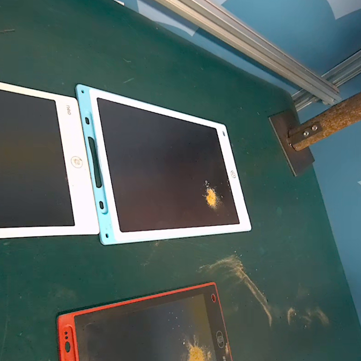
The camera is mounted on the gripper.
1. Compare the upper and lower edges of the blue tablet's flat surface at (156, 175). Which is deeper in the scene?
Upper.
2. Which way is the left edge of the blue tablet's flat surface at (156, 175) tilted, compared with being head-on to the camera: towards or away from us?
Towards.
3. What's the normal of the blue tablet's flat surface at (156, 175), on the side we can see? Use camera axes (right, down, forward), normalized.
(0.64, -0.34, -0.69)
